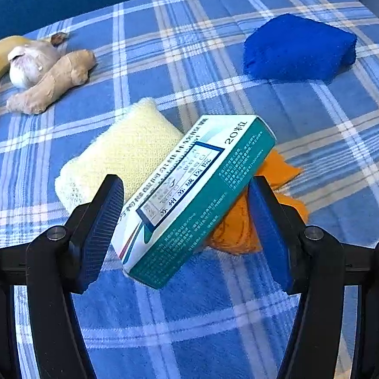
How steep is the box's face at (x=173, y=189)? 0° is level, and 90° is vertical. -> 34°
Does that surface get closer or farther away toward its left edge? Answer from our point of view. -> farther away
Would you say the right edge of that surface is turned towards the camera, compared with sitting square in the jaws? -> yes
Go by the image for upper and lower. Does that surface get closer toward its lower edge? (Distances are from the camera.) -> yes
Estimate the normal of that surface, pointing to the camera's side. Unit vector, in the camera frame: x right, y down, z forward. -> [-0.56, -0.55, -0.62]
